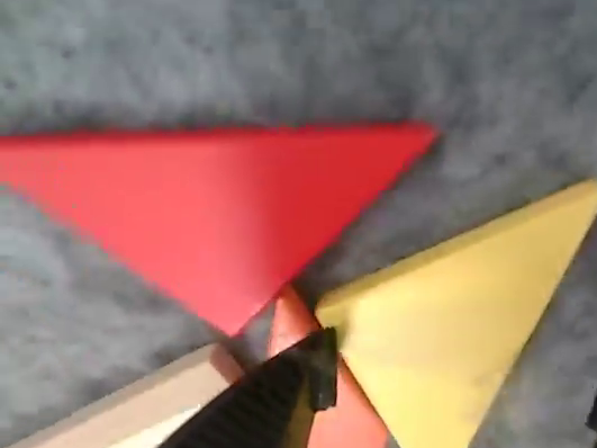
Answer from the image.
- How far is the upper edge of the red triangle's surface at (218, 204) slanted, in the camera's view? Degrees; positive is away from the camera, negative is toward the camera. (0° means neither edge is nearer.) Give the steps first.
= Normal (right, down, forward): x=-0.17, y=0.40, z=-0.90
Result: -23
